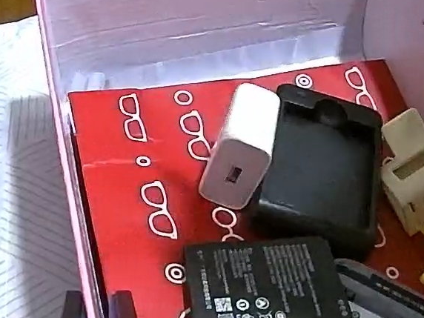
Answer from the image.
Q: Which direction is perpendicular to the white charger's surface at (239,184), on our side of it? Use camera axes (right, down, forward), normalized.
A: [-0.21, 0.58, -0.79]
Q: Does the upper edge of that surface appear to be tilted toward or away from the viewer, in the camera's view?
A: Toward the viewer
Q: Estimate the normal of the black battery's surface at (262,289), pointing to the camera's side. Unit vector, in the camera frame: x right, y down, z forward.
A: [0.10, -0.74, -0.66]
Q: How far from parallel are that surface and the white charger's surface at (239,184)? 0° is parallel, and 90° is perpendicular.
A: 86°
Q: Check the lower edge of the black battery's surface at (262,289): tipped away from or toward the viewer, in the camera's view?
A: Toward the viewer
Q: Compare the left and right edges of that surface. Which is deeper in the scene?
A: The right edge
